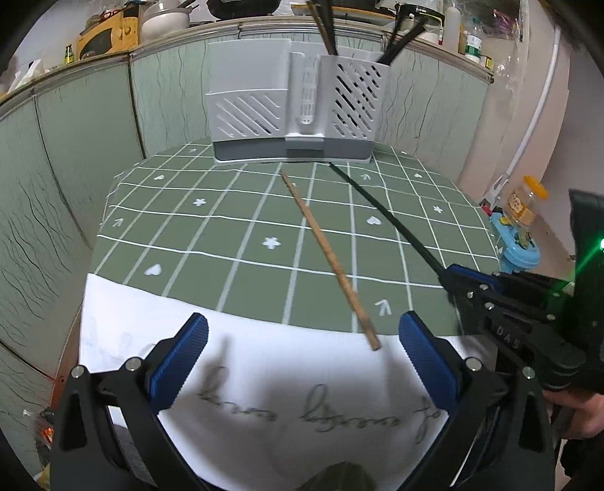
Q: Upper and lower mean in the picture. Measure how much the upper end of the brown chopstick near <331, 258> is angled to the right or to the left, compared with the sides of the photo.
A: 28° to the left
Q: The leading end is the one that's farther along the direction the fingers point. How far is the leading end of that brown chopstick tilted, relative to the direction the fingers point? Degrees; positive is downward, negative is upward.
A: -33
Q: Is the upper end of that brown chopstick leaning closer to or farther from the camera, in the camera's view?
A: farther from the camera
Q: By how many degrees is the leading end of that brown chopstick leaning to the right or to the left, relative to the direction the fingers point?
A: 22° to the left
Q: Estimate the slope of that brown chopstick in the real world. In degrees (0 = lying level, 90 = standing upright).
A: 1°
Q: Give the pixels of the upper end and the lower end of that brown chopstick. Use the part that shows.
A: <281, 169> and <378, 349>
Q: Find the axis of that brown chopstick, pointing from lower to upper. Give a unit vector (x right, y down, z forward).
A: x=-0.32, y=-0.69, z=0.65
